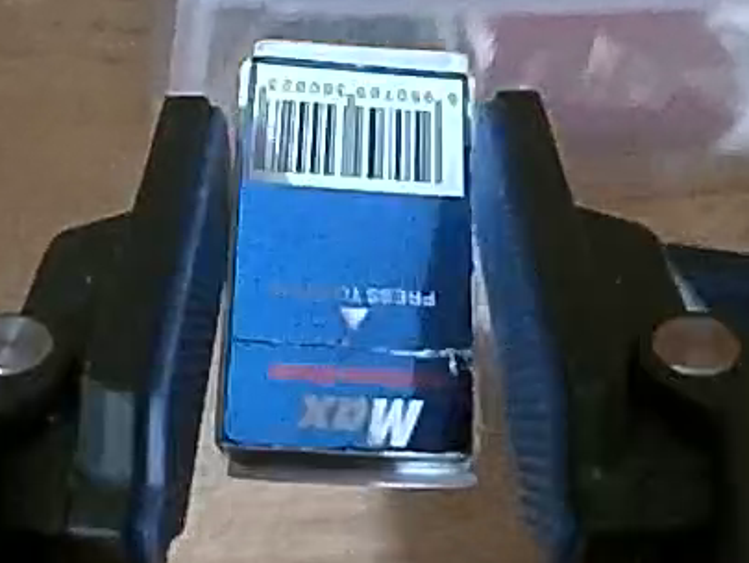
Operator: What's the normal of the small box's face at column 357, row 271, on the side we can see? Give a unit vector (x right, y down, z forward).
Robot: [0.12, -0.27, -0.96]
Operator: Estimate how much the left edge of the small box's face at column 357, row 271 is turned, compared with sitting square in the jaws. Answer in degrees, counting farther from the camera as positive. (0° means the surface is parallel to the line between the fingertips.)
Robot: -5
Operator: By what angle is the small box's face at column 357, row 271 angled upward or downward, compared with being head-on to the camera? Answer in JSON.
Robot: {"direction": "up", "degrees": 16}
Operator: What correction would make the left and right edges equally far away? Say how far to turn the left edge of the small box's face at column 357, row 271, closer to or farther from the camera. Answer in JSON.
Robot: {"turn": "farther", "degrees": 6}
